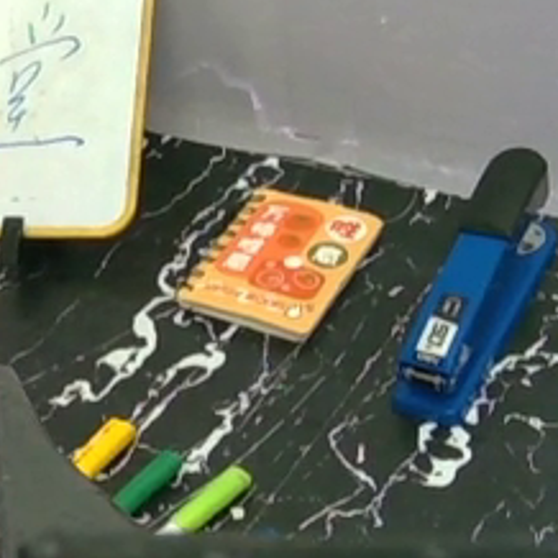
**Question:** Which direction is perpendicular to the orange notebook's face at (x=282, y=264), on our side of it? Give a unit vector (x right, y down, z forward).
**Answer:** (-0.07, -0.74, -0.67)

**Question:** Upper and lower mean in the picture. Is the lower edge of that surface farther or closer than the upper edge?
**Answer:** Closer

